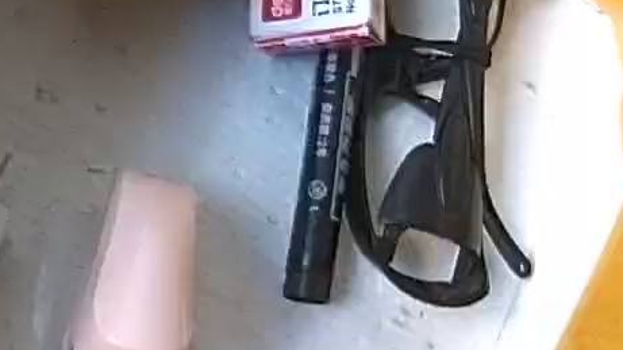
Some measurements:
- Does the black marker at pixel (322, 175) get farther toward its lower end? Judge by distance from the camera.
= No
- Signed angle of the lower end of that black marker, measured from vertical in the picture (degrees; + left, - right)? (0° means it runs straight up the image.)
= 6
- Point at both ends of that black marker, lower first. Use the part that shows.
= (307, 303) and (334, 47)
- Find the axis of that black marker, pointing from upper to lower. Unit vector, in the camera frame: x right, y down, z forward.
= (-0.10, 0.97, -0.24)
